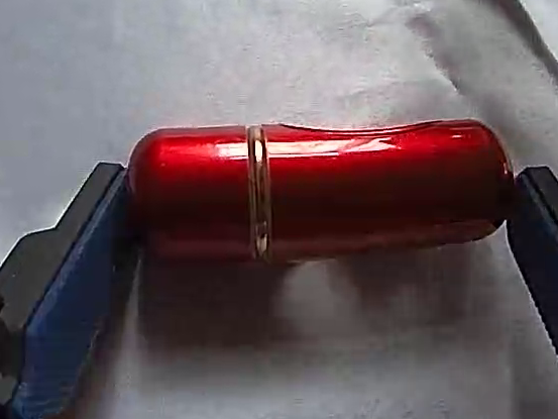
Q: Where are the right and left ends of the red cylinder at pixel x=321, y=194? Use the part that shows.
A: x=513, y=179 and x=129, y=197
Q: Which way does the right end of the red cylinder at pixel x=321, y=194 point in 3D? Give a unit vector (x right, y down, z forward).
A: (1.00, -0.04, 0.05)
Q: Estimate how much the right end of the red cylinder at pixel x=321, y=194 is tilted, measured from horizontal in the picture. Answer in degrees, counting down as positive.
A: -3
